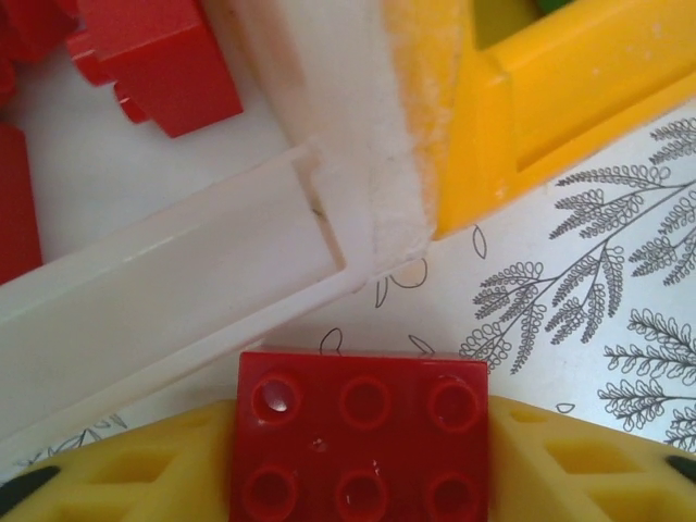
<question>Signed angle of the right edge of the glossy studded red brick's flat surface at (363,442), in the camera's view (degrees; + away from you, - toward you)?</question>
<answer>4</answer>
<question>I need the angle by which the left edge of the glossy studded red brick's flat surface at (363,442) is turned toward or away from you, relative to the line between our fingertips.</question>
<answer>Toward by 3 degrees.</answer>
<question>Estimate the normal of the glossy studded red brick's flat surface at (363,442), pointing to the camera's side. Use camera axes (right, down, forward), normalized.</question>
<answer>(0.03, -0.16, -0.99)</answer>
